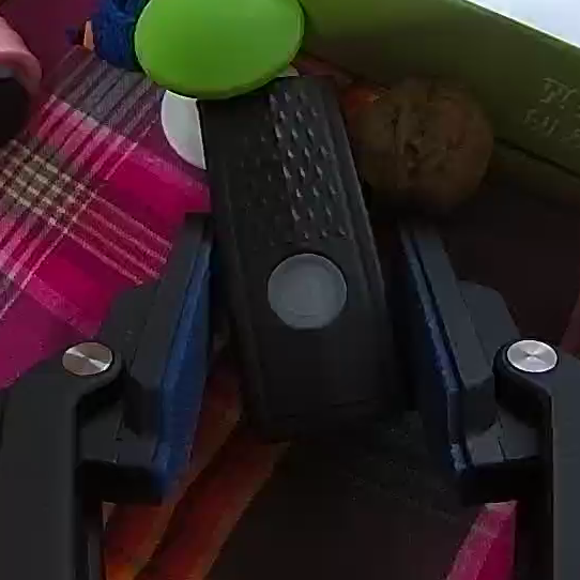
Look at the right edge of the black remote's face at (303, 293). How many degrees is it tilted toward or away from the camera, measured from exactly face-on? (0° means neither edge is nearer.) 3 deg toward the camera
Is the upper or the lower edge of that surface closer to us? the lower edge
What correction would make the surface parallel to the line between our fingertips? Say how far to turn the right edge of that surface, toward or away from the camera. turn it 3 deg away from the camera
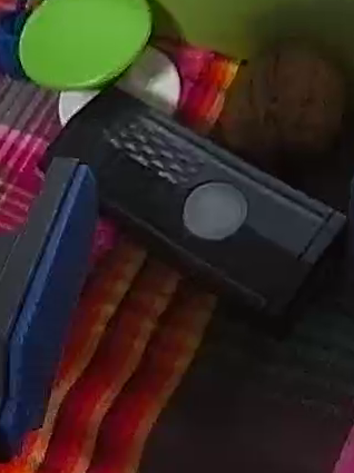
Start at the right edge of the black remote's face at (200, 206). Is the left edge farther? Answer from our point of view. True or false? true
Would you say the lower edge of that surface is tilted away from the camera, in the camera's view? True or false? false
